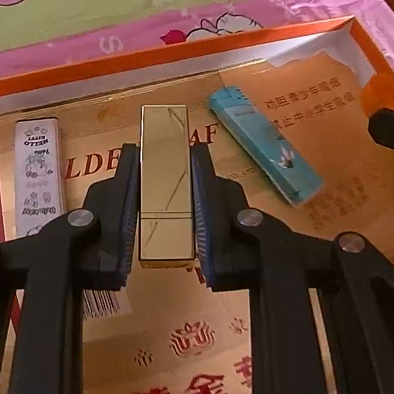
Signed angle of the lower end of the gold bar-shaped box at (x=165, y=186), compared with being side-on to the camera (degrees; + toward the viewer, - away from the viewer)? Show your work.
Ends: lower (x=166, y=267); upper (x=165, y=105)
Axis, upper to lower (right, down, forward): (0.05, 0.97, -0.24)
Result: 17
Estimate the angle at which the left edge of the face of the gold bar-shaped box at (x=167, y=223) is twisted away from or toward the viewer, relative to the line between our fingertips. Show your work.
Normal (right, down, forward): (0.16, -0.18, -0.97)
Line between the fingertips: (0.99, -0.02, 0.10)
Result: toward by 3°
